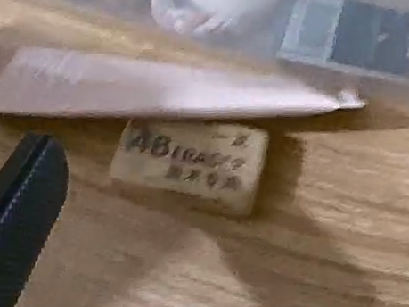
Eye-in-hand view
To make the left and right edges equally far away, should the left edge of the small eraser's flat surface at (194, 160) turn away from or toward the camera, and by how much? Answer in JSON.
{"turn": "toward", "degrees": 7}
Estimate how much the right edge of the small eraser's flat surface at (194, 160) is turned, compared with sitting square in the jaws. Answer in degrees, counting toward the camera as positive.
1
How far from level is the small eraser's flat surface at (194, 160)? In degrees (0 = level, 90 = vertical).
4°
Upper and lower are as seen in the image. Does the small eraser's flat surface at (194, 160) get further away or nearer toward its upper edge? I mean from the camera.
further away
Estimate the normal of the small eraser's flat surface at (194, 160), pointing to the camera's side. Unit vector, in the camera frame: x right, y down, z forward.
(-0.10, -0.37, -0.92)
